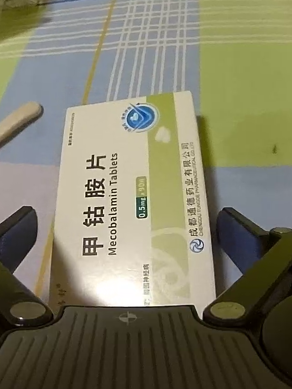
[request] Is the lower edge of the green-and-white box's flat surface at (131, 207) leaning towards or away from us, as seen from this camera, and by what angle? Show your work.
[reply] Normal (right, down, forward): x=-0.19, y=-0.37, z=-0.91
Result: 20 degrees towards
